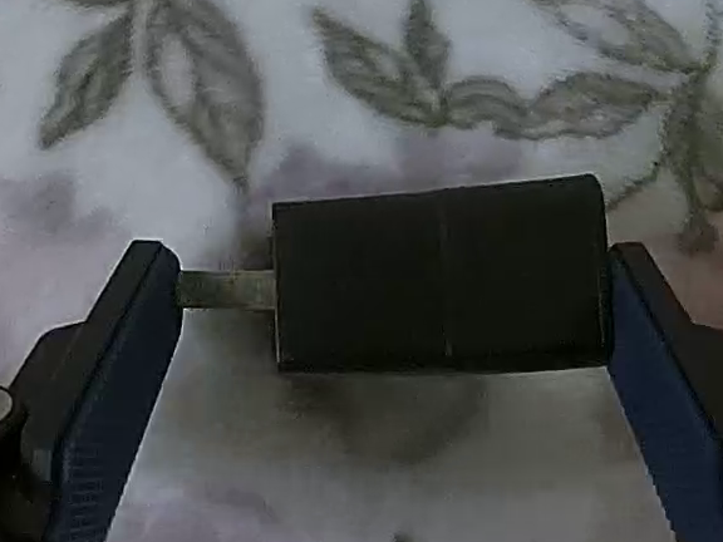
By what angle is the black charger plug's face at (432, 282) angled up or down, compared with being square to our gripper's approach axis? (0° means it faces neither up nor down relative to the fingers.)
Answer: 36 degrees up
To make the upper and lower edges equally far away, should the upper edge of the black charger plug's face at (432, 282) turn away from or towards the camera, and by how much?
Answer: turn it 4 degrees towards the camera
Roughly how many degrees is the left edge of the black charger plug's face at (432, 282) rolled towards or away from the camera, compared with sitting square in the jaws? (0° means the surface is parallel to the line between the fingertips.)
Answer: 0 degrees
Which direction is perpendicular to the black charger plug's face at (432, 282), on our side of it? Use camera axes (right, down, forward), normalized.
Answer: x=-0.02, y=-0.09, z=-1.00
